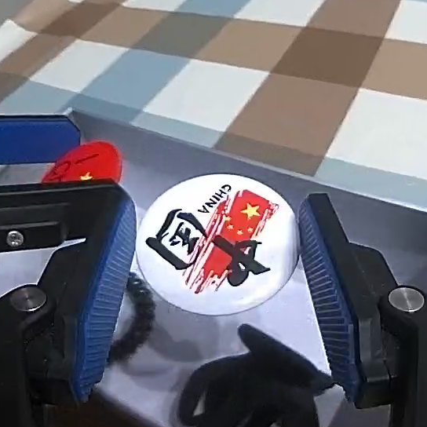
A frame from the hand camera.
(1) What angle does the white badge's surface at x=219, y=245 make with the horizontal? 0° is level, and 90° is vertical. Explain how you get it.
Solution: Normal (right, down, forward): x=-0.08, y=-0.51, z=-0.86
Up: x=-0.18, y=-0.62, z=-0.76
Result: 10°
